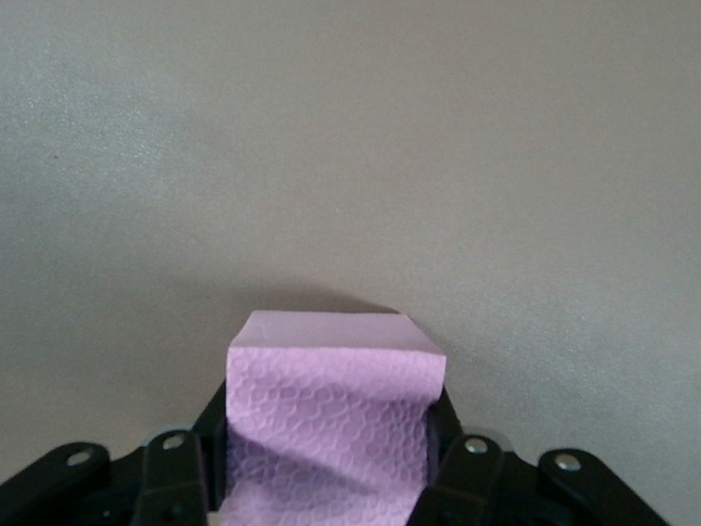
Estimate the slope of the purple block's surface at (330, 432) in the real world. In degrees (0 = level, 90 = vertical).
2°
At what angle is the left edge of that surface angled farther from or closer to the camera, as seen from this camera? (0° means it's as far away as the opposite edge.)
5° closer
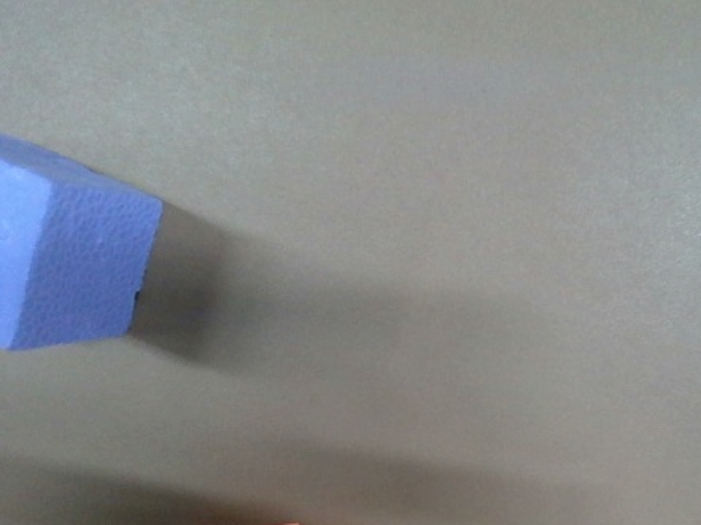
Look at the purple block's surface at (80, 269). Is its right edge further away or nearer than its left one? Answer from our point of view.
further away
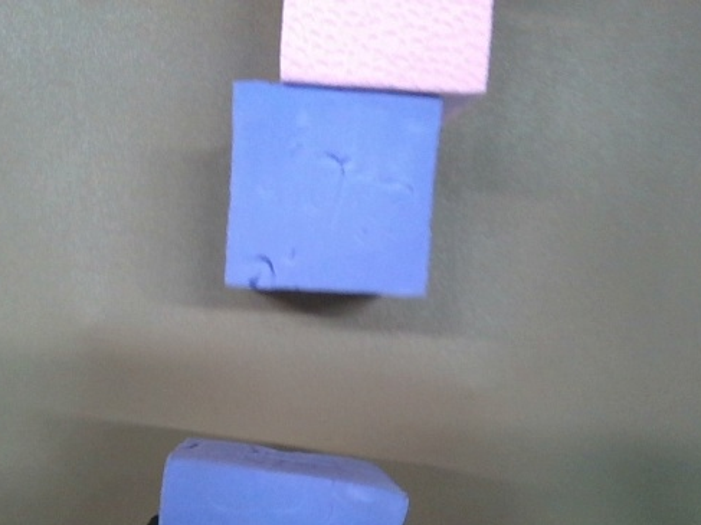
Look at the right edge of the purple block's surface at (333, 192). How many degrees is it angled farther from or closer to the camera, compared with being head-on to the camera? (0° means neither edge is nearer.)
5° farther
